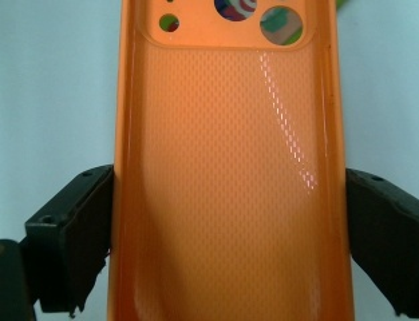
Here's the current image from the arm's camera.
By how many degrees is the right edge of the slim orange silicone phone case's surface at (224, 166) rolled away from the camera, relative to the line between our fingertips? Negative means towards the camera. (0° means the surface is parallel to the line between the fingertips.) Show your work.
Normal (right, down, forward): [0.05, -0.17, -0.98]
Line between the fingertips: [1.00, 0.01, 0.05]
Result: 0
